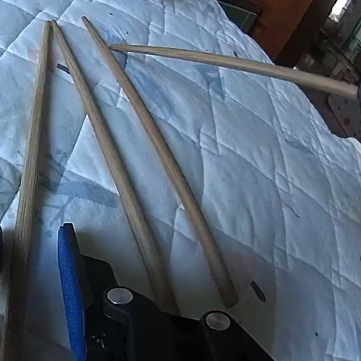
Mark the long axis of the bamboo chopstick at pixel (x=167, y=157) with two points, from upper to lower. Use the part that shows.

(x=82, y=17) and (x=232, y=306)

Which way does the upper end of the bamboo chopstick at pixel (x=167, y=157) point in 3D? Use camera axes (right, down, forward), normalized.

(-0.44, -0.83, 0.34)

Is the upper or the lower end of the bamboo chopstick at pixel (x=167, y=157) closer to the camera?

The lower end.

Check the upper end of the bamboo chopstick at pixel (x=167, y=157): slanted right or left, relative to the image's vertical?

Left.

